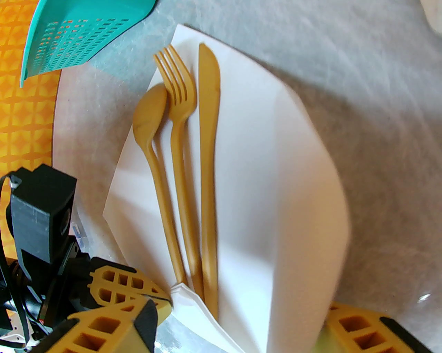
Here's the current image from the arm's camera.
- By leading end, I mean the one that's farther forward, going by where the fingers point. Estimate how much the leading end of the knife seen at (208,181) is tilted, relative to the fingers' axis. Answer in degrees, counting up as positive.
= 70
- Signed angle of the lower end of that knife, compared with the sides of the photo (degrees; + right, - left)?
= 0
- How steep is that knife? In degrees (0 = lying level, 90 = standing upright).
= 1°.
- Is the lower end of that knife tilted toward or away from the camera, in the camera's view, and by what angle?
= 8° away.
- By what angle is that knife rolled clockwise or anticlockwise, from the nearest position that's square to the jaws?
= 1° clockwise.
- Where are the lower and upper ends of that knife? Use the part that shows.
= (211,320) and (209,43)
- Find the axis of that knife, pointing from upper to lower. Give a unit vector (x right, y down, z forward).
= (0.00, 1.00, 0.07)
